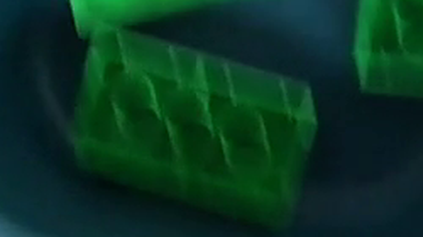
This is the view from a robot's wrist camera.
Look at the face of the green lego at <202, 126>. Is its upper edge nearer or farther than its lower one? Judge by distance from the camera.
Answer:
Nearer
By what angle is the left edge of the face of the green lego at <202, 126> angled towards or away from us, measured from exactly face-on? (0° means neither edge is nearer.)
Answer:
Away from us by 7°
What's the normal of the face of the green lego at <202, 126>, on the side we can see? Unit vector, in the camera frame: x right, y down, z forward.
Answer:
(-0.11, 0.16, -0.98)
